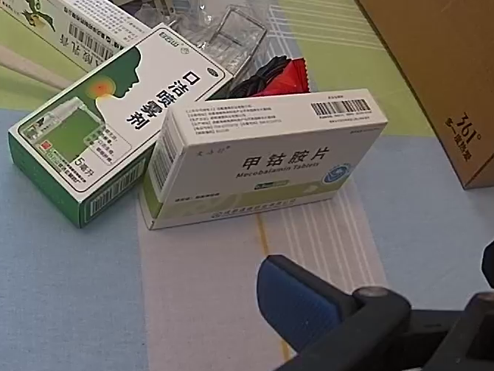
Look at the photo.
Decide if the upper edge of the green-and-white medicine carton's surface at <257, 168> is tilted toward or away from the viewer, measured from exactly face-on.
Toward the viewer

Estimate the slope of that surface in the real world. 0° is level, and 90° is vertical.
88 degrees

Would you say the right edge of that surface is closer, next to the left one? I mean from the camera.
No

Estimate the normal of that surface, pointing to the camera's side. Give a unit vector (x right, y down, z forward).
[0.38, 0.80, -0.46]

